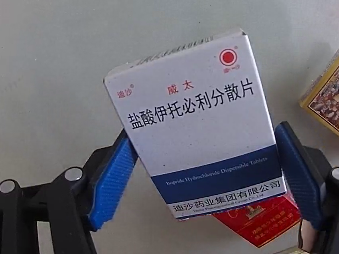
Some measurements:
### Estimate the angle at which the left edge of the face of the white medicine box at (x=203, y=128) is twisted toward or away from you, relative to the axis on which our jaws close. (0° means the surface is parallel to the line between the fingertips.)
away by 1°

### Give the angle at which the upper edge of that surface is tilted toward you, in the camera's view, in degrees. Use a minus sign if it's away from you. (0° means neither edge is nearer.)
28

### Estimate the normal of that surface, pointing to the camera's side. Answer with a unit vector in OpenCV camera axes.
x=-0.15, y=0.46, z=-0.88

